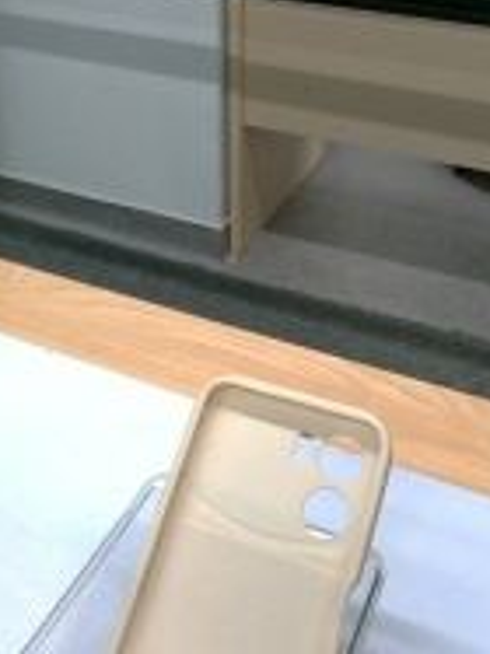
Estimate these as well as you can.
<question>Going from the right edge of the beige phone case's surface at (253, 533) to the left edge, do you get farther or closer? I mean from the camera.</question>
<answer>farther</answer>
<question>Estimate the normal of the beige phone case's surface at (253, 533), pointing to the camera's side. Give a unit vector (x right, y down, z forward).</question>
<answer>x=-0.16, y=-0.37, z=-0.92</answer>
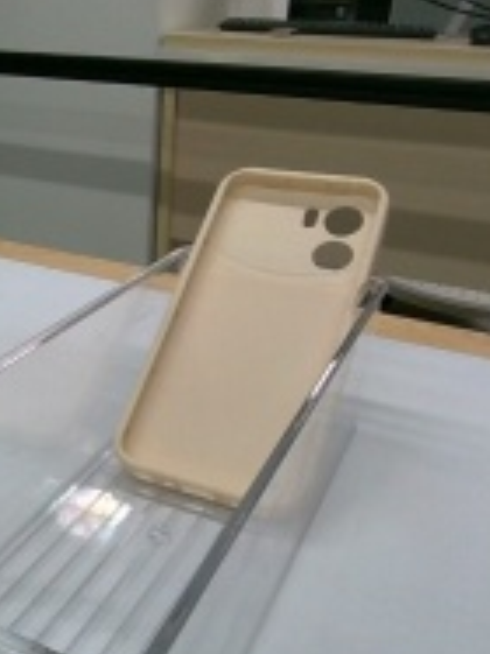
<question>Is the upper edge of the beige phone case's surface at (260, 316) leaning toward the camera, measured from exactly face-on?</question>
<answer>no</answer>
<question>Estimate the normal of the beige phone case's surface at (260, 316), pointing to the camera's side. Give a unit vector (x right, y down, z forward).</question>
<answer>x=-0.06, y=-0.58, z=-0.81</answer>
